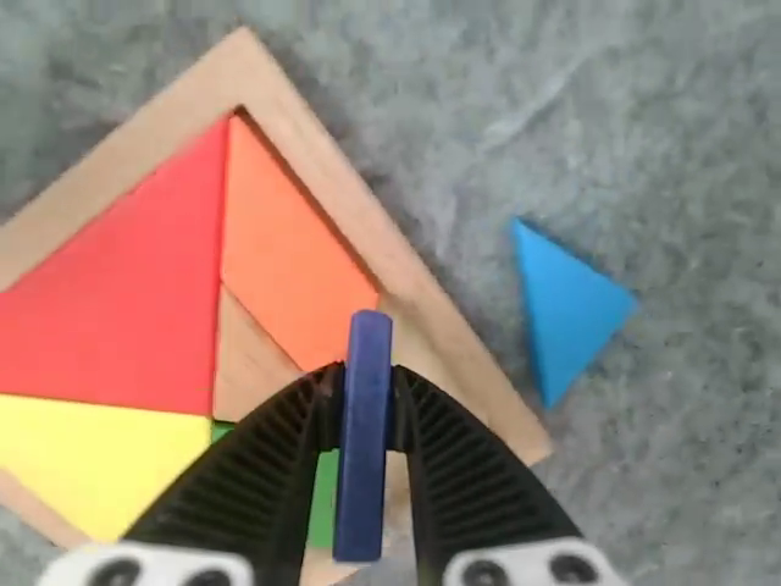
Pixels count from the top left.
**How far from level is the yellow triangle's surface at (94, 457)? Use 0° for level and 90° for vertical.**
2 degrees

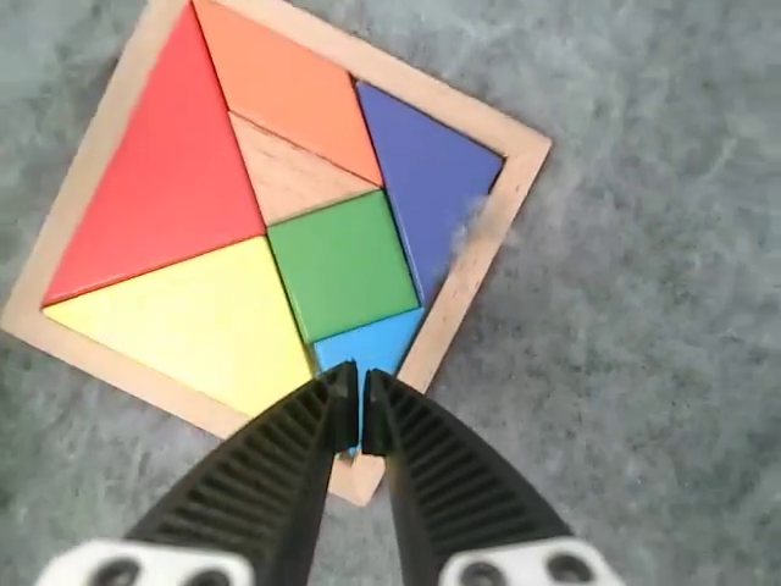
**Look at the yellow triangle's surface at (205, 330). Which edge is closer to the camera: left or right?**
the right edge

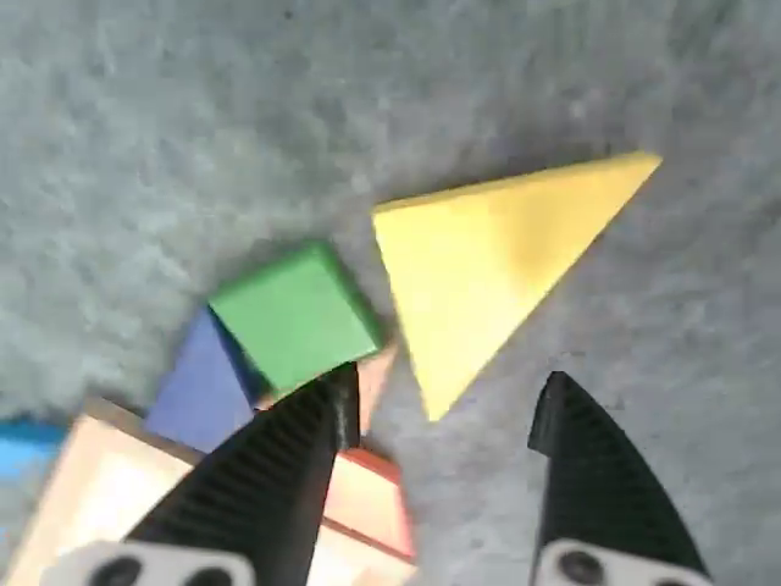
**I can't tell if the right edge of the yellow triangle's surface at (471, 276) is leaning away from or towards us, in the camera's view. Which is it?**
towards us

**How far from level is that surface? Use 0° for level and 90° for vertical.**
12 degrees

